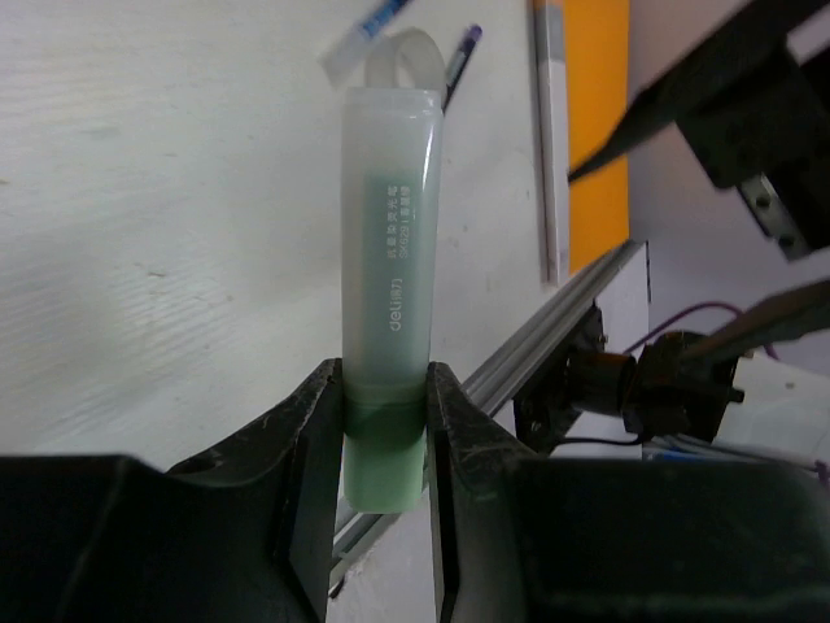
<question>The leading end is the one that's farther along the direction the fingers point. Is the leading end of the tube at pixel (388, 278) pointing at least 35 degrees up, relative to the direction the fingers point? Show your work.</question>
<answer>Ends: upper (391, 26); lower (385, 515)
Axis, lower to upper (right, down, forward): (0.03, -0.94, -0.34)
Fingers: (0.00, -0.77, 0.64)
Result: yes</answer>
